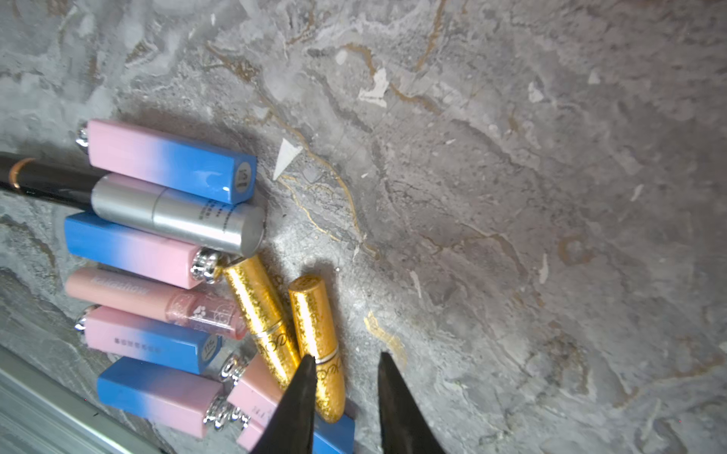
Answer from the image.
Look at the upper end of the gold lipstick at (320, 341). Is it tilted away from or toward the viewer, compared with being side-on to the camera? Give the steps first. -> Ends: upper (303, 276); lower (340, 420)
Axis, lower to upper (right, down, forward): x=-0.21, y=-0.95, z=-0.22
Result: toward the viewer
